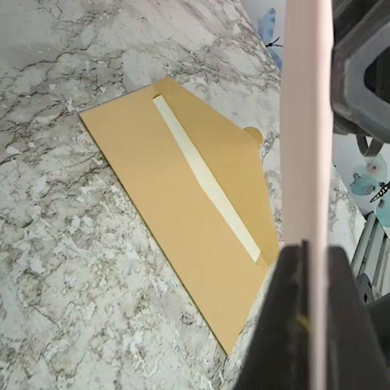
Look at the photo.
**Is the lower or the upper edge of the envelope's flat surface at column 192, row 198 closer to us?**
The lower edge.

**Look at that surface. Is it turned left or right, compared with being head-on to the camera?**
Right.

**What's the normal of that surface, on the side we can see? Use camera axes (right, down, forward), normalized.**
[0.70, -0.40, -0.59]

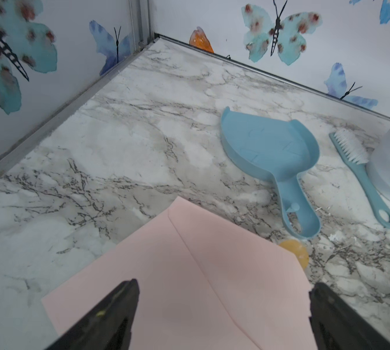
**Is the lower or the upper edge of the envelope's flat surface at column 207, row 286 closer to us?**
The lower edge.

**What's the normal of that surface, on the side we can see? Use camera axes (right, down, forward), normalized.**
[0.09, -0.59, -0.80]

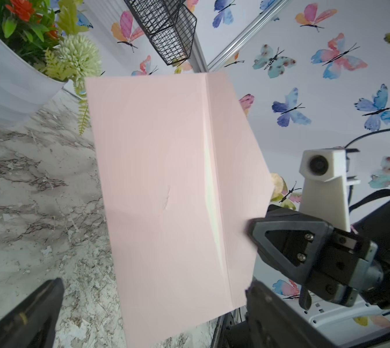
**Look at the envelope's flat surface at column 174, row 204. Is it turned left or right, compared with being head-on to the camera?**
Right.

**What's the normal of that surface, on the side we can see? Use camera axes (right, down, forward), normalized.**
[0.57, 0.06, -0.82]

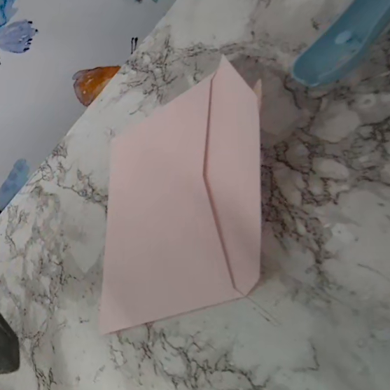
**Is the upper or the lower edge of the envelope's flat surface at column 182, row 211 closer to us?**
The lower edge.

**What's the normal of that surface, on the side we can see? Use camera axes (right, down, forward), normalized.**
[-0.55, -0.54, -0.64]

